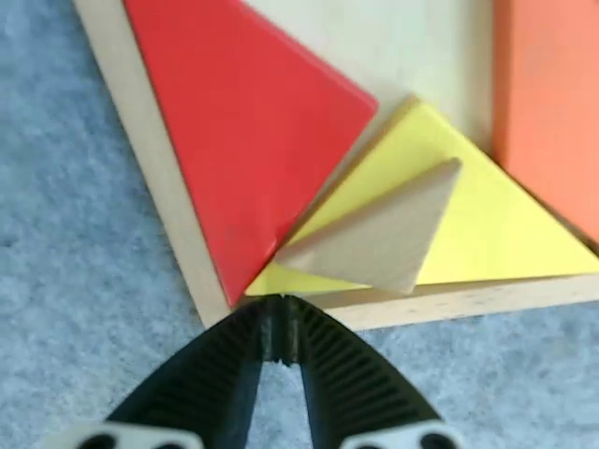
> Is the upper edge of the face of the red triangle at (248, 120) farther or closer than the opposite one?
Closer.
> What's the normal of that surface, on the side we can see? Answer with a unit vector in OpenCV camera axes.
[-0.06, 0.43, -0.90]
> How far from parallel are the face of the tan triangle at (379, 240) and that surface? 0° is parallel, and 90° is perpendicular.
1°.
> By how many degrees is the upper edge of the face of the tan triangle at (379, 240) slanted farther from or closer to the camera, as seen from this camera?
Closer by 29°.
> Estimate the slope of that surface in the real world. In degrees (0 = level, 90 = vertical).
1°.
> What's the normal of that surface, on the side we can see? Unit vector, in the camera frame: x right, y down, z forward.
[-0.04, 0.44, -0.90]
